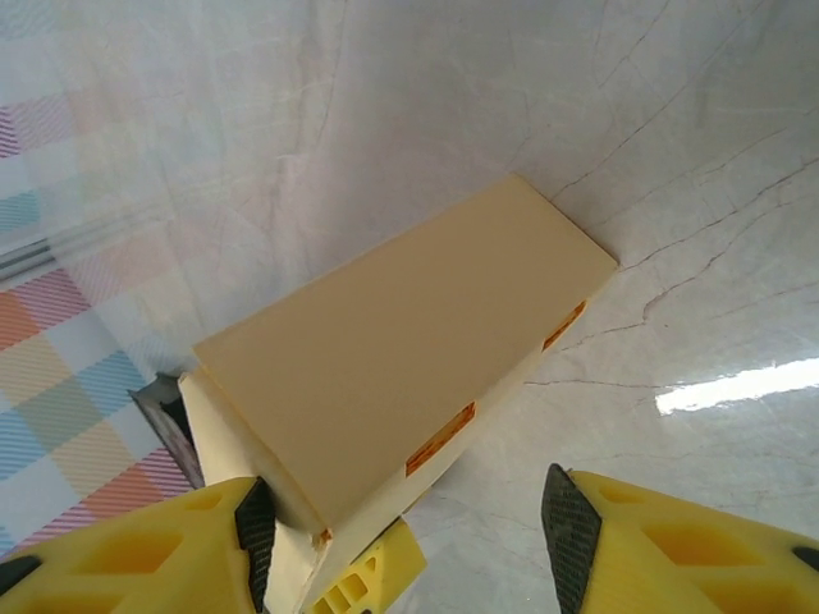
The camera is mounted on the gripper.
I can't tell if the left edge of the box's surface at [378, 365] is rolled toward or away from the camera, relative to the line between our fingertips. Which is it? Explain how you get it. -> Normal (right, down, forward): x=0.21, y=-0.55, z=-0.81
Line between the fingertips: x=1.00, y=-0.01, z=0.00
Result: toward
